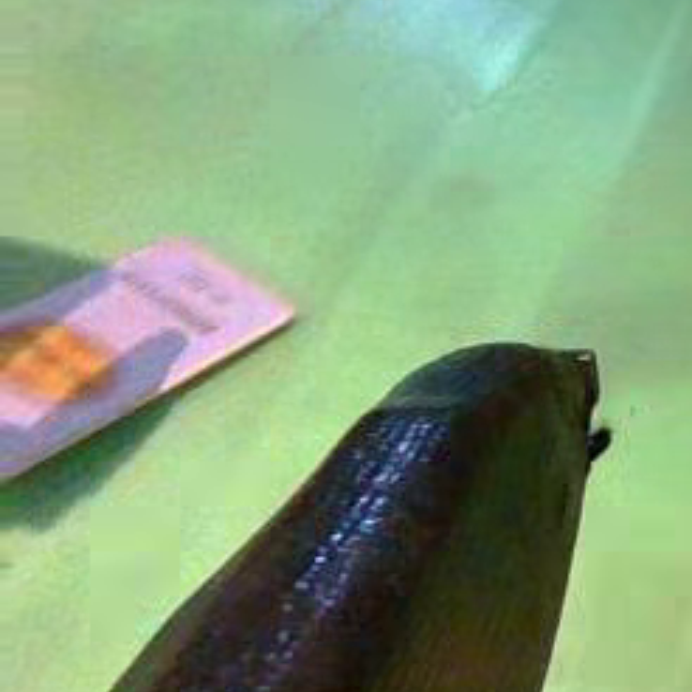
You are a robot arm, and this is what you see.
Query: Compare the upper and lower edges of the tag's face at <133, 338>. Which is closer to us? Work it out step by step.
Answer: Normal (right, down, forward): (-0.11, -0.69, -0.71)
Result: Lower.
